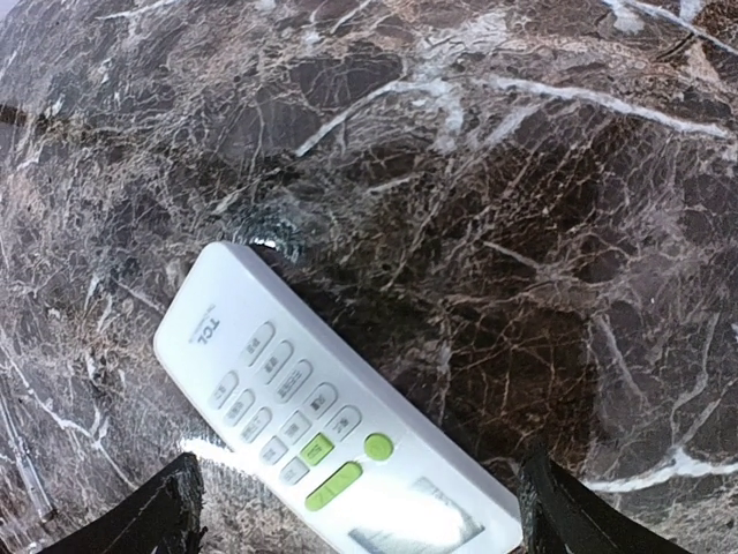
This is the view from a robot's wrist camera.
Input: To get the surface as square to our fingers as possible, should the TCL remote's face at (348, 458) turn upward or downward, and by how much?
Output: Turn it 24 degrees downward
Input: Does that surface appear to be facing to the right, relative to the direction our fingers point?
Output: No
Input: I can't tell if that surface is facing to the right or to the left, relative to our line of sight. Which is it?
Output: To the left
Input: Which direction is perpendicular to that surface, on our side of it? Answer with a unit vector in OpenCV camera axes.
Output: x=-0.30, y=0.03, z=-0.95
